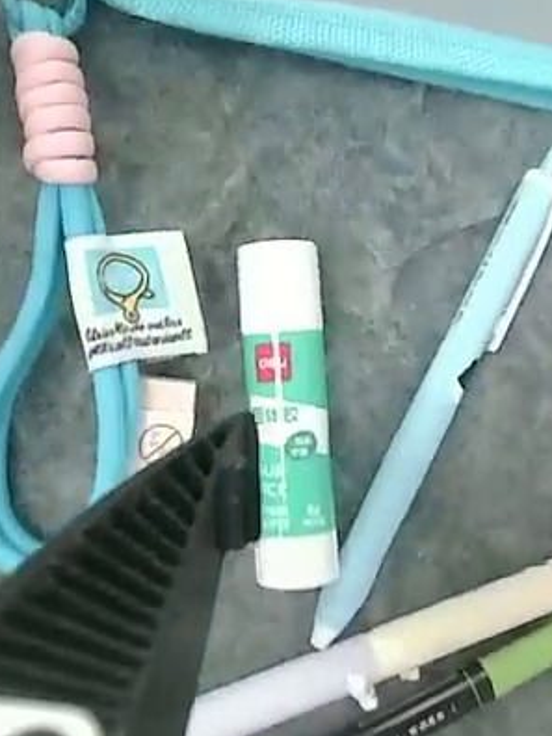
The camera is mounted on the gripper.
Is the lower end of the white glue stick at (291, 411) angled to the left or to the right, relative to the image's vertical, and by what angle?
to the right by 6°
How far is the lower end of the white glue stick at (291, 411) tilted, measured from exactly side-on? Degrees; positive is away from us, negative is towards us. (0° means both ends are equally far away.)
4
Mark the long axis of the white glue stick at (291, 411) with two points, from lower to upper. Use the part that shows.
(309, 590) and (273, 241)
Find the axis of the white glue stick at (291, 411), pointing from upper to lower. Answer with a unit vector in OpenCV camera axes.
x=0.10, y=0.99, z=0.01
